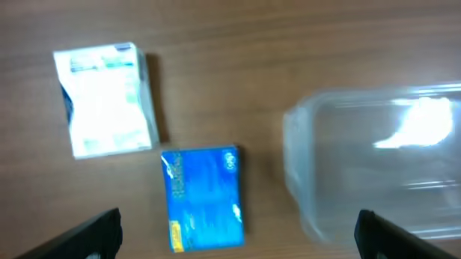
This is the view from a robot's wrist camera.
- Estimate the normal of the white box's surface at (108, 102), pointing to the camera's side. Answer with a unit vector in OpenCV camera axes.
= (0.03, 0.05, -1.00)
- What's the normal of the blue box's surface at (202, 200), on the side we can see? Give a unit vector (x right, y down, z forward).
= (0.04, 0.04, -1.00)
